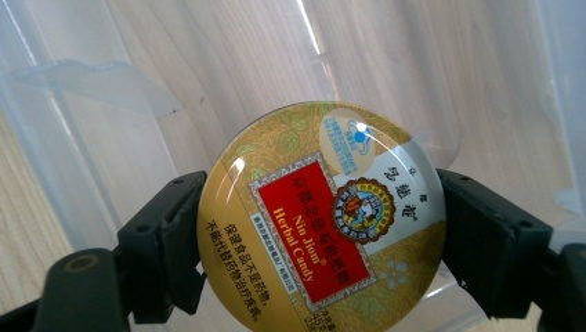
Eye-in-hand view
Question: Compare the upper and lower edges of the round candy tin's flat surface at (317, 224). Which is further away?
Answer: lower

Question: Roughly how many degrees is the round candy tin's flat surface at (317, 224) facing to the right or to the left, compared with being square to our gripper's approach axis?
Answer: right by 3°

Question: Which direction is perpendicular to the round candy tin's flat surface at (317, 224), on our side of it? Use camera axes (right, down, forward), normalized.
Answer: [0.06, 0.11, -0.99]

